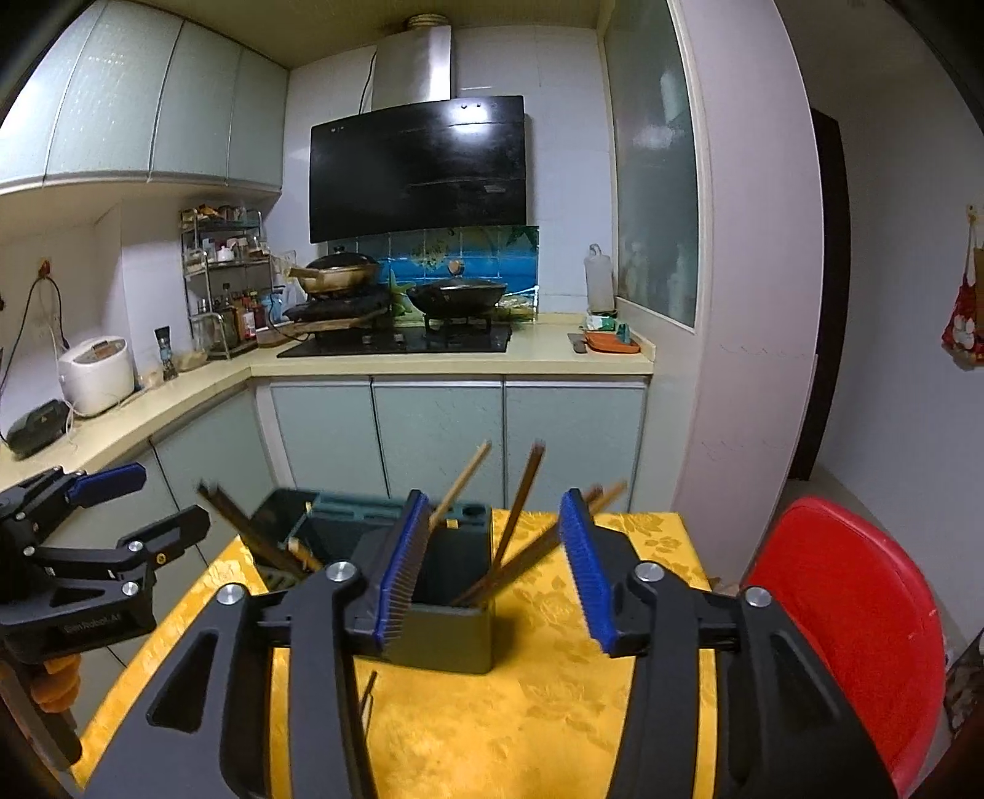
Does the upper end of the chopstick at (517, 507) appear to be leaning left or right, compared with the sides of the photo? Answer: right
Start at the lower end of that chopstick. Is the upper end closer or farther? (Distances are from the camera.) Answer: closer
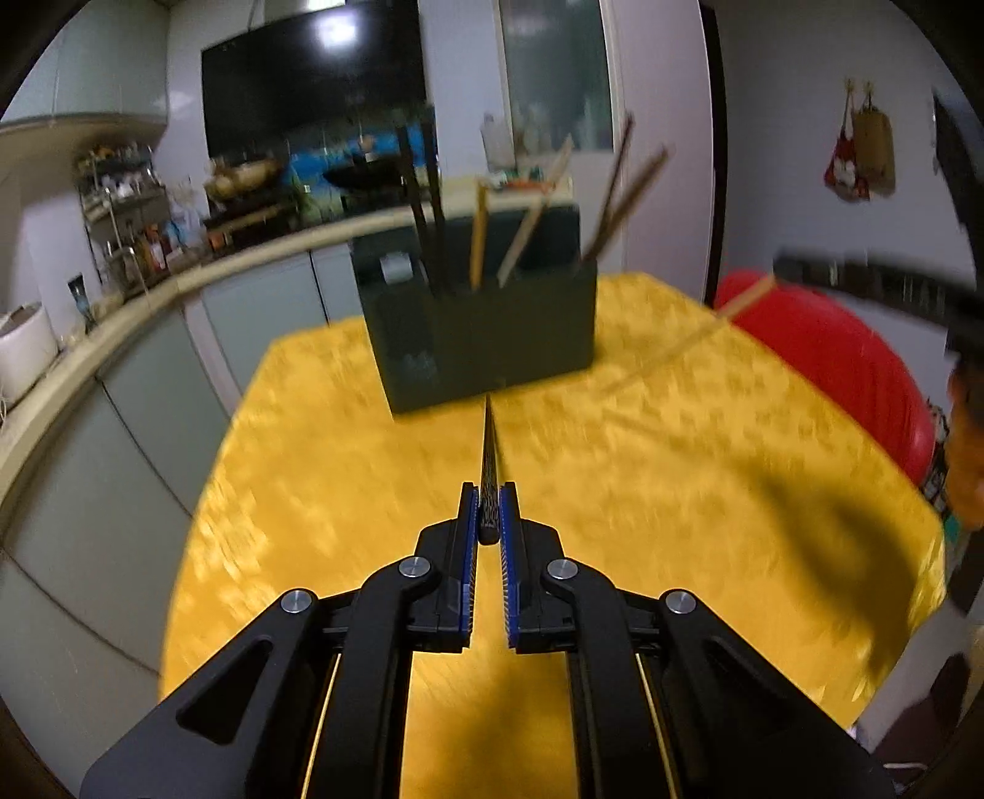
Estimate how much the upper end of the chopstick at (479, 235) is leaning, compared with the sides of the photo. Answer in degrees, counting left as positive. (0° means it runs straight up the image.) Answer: -5
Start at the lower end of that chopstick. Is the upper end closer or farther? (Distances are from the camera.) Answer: closer
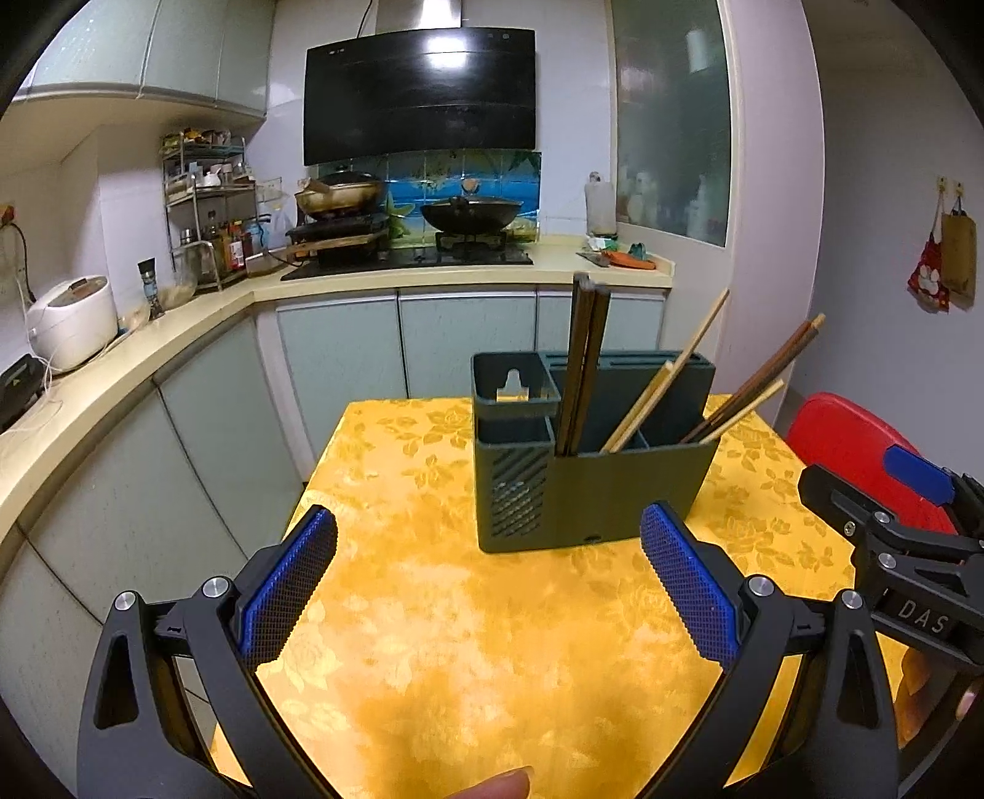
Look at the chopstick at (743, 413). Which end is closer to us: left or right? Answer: right
